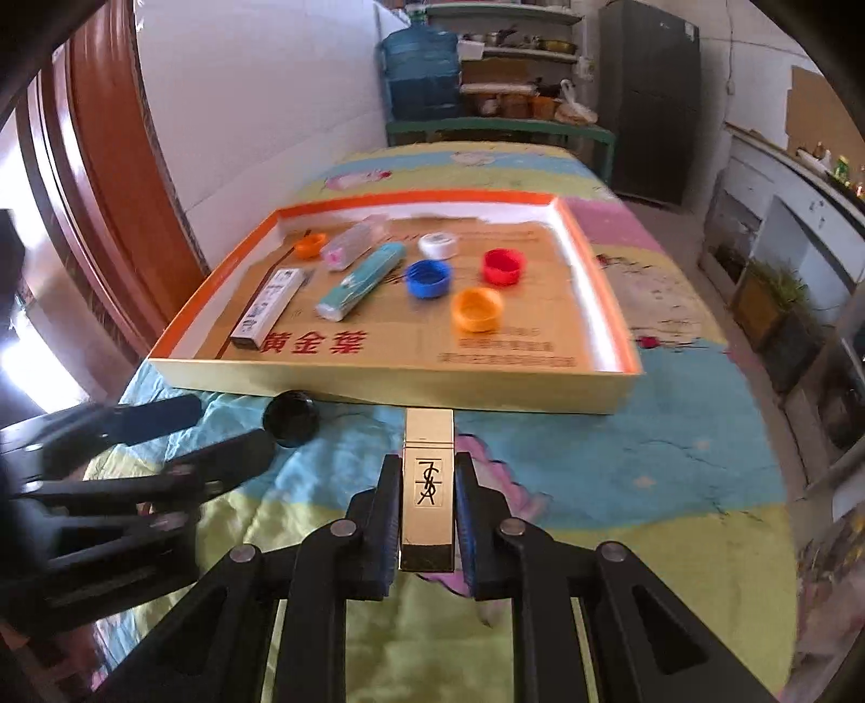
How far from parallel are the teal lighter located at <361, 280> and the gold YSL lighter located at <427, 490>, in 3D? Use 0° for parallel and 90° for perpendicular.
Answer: 30 degrees
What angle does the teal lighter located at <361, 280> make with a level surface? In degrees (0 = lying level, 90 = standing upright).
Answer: 3 degrees
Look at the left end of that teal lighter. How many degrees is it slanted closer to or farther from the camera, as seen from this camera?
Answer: closer to the camera by 35 degrees
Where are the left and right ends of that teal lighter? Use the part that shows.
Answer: <323, 318> and <401, 243>
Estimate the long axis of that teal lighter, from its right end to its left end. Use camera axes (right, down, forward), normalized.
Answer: [-0.48, 0.69, -0.54]
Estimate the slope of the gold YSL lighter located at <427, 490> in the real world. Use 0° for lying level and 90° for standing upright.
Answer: 10 degrees
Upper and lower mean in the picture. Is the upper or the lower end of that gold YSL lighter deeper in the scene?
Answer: the upper end
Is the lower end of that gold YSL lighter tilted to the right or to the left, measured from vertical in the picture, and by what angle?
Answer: 0 degrees
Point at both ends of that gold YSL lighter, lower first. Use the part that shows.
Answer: <427, 572> and <427, 408>
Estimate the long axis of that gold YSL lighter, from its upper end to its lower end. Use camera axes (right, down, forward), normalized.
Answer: [0.01, 0.83, -0.56]
